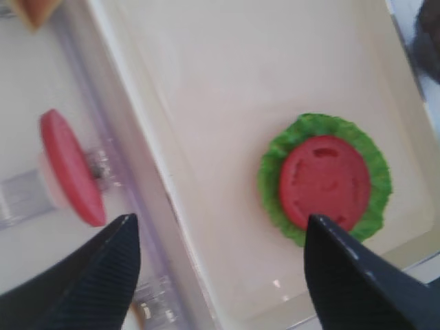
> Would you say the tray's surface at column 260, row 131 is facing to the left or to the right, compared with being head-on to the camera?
to the right
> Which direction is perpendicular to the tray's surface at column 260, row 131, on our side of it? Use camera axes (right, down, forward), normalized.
x=0.22, y=0.00, z=-0.98
